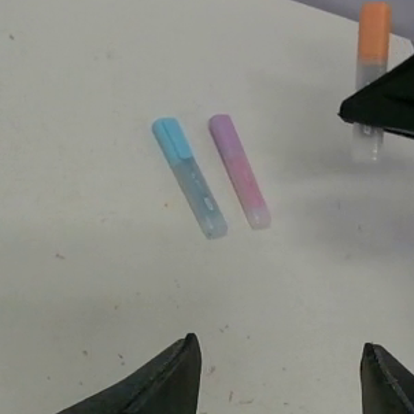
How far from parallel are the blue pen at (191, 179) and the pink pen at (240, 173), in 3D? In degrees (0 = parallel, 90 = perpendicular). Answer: 4°
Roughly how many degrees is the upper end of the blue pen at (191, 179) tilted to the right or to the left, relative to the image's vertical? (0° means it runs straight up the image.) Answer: 26° left
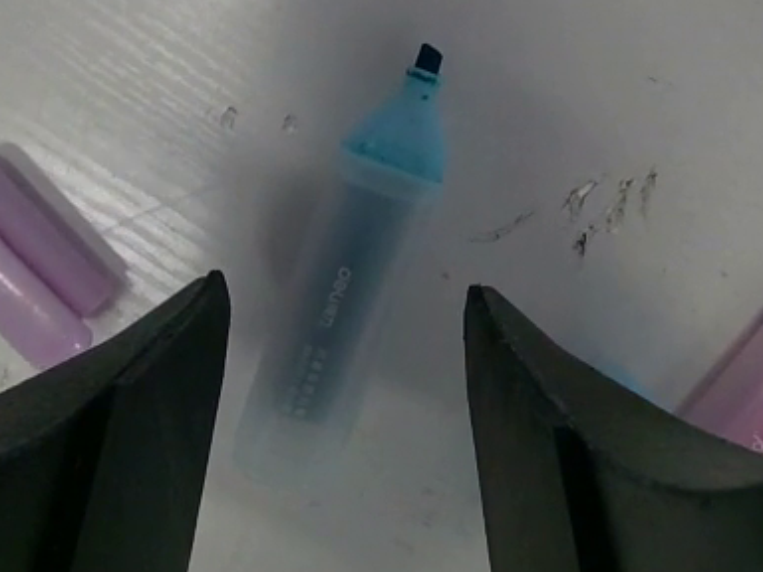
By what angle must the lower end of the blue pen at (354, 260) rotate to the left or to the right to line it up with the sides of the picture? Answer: turn it 21° right
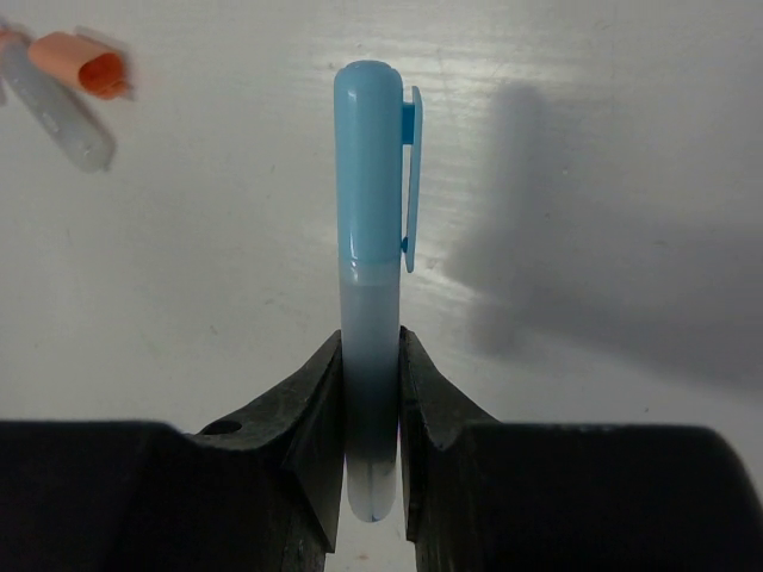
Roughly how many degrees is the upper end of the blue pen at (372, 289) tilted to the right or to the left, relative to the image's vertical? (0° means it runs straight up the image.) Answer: 1° right
